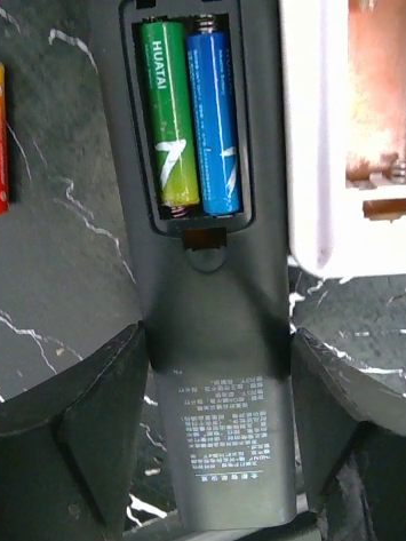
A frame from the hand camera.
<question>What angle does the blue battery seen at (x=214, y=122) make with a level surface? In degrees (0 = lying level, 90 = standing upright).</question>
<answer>5°</answer>
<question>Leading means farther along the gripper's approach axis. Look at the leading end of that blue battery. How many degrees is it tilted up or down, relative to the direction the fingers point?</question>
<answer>62° up</answer>
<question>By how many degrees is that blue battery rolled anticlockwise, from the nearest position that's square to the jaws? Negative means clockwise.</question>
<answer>7</answer>
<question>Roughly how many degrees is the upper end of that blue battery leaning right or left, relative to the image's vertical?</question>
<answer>5° left</answer>
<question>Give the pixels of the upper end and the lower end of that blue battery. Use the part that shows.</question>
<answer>(x=204, y=16) and (x=223, y=215)</answer>
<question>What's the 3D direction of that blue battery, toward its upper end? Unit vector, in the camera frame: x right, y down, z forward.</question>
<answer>x=-0.11, y=-0.93, z=-0.35</answer>
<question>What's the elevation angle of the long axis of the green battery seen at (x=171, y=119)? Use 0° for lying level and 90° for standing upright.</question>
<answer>4°</answer>
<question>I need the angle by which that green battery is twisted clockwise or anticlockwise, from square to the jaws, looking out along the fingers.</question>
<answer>4° anticlockwise</answer>
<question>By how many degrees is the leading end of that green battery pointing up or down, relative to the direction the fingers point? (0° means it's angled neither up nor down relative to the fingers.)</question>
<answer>63° up</answer>
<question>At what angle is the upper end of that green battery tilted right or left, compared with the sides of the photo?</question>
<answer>5° left</answer>
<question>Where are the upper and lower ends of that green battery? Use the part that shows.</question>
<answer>(x=163, y=20) and (x=178, y=207)</answer>
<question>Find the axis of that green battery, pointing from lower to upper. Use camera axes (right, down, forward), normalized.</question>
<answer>x=-0.06, y=-0.93, z=-0.36</answer>
